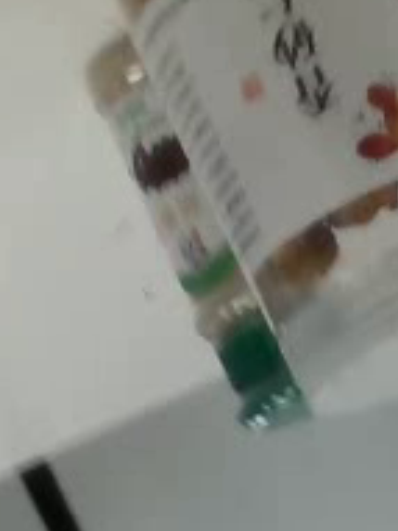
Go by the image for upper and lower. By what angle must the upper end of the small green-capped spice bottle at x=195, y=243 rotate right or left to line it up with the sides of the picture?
Turn it right by 25°.

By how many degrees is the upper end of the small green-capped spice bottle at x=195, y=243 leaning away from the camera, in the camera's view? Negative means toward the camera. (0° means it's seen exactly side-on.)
14

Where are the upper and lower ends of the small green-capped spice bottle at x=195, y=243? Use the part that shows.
x=101, y=44 and x=283, y=428

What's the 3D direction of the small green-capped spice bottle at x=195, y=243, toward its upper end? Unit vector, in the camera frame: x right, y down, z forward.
x=-0.41, y=-0.88, z=0.23

